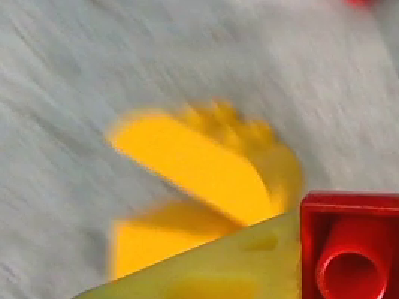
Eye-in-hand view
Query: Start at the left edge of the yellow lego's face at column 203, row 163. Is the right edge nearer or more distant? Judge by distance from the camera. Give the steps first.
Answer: Normal (right, down, forward): [-0.51, 0.15, -0.85]
Result: Nearer
